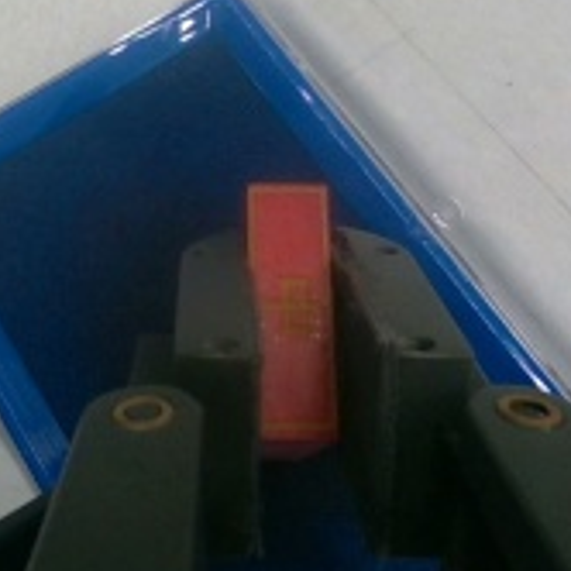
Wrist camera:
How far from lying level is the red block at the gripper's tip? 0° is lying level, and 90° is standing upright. 5 degrees
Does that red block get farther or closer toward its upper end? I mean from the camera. farther
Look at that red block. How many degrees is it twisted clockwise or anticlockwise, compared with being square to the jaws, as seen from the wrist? anticlockwise by 1 degree
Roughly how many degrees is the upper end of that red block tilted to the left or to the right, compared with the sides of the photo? left by 3 degrees
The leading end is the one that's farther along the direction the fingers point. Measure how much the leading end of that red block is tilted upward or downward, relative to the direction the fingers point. up by 50 degrees
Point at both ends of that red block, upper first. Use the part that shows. (287, 182) and (302, 455)
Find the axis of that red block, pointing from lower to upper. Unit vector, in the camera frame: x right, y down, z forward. x=-0.05, y=-0.94, z=0.33
